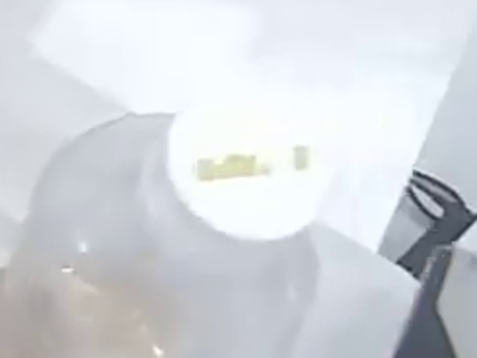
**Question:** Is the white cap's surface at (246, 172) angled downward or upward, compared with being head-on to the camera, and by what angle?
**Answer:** 21° up

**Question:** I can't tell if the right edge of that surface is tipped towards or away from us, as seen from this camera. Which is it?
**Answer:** away

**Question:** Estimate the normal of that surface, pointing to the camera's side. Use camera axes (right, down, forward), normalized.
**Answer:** x=0.33, y=-0.34, z=-0.88

